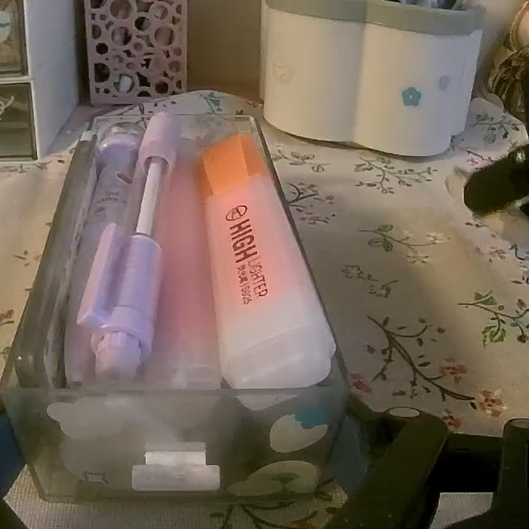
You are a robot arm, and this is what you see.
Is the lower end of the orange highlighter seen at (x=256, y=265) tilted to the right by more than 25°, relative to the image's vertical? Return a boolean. false
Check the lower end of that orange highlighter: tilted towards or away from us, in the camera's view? towards
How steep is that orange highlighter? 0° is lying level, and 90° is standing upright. 0°
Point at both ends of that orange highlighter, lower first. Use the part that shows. (x=285, y=392) and (x=223, y=138)
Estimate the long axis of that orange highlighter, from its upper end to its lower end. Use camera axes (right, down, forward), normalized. [0.15, 0.57, -0.80]
